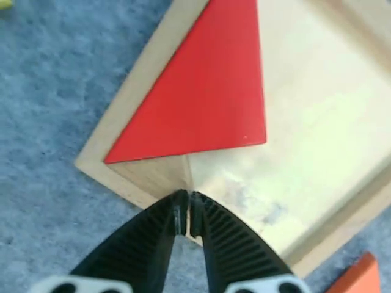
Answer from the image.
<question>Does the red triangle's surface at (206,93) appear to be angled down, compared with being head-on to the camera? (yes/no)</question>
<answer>yes</answer>
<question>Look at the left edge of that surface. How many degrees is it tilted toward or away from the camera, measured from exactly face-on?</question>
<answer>0°</answer>
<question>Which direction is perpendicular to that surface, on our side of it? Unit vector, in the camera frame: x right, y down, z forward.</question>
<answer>(-0.03, 0.37, -0.93)</answer>
